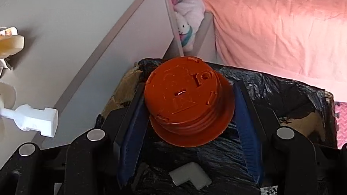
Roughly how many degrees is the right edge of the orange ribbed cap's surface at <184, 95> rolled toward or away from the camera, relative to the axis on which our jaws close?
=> 13° toward.
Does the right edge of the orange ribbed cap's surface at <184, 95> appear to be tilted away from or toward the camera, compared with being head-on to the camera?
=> Toward.
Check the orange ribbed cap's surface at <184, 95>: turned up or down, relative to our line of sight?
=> Up.
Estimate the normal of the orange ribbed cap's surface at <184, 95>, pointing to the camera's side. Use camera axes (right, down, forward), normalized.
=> x=-0.28, y=-0.40, z=-0.87
